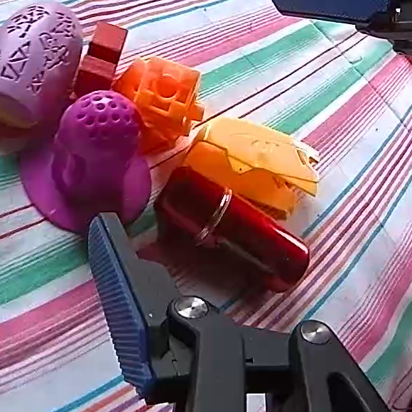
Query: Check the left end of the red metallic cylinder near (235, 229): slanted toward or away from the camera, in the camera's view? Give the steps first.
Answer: Ends: left (164, 186); right (305, 271)
Axis, right to left (right, down, forward): [-0.85, -0.50, -0.15]
Result: Toward the camera.
